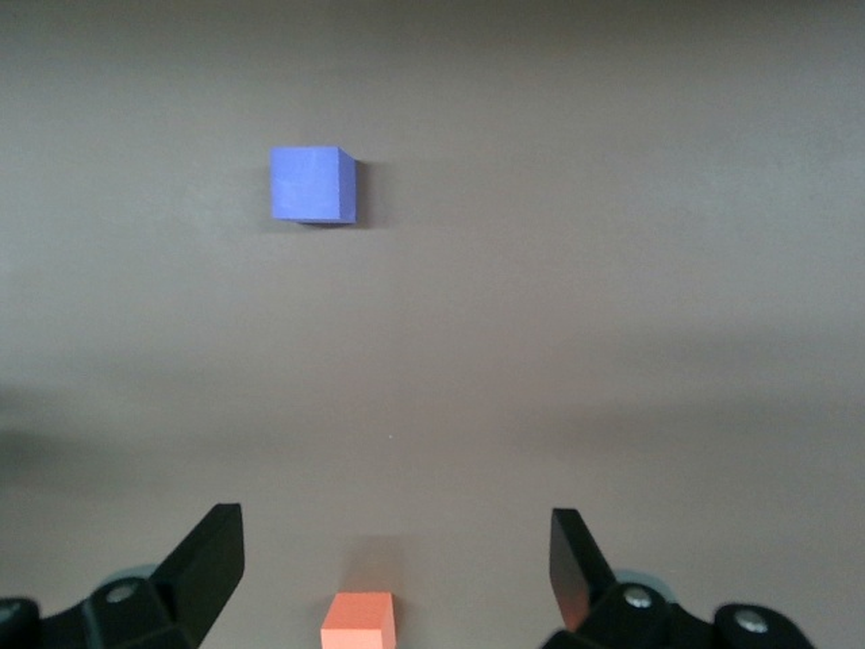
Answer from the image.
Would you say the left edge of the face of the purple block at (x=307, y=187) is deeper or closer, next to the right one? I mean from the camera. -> Deeper
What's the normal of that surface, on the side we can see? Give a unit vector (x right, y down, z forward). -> (-0.10, 0.16, -0.98)
